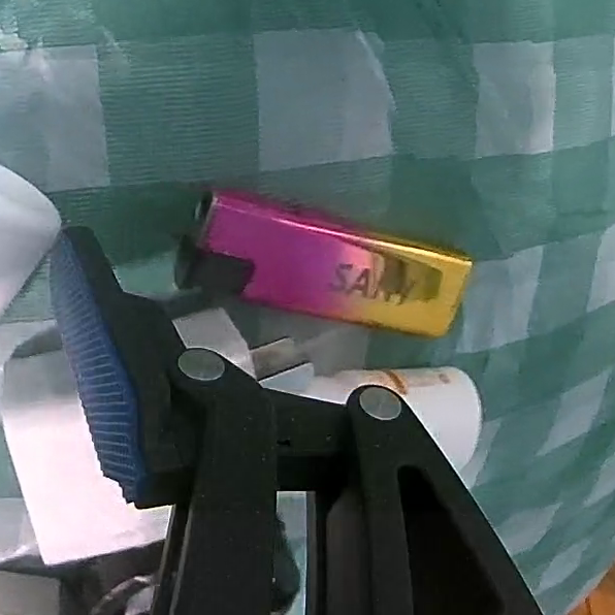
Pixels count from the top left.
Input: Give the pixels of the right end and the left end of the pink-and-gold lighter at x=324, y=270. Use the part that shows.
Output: x=462, y=304 and x=184, y=232
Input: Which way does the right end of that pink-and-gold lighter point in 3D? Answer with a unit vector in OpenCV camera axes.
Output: x=0.82, y=0.22, z=0.53
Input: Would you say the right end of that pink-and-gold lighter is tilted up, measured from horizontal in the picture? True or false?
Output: false
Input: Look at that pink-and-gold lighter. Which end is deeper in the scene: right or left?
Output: right
